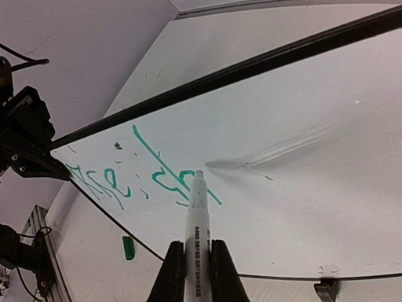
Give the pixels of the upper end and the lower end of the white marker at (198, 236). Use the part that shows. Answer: (199, 171) and (197, 301)
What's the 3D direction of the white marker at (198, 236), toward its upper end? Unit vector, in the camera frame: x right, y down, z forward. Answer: x=0.00, y=-0.36, z=0.93
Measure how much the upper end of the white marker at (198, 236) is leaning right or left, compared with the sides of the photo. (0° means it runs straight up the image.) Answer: Right by 1°.
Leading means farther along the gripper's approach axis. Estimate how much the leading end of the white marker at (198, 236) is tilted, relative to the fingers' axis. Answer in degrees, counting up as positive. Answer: -13
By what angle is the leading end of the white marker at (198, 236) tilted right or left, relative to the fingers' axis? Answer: 0°.
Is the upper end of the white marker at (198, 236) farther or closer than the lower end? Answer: Farther.
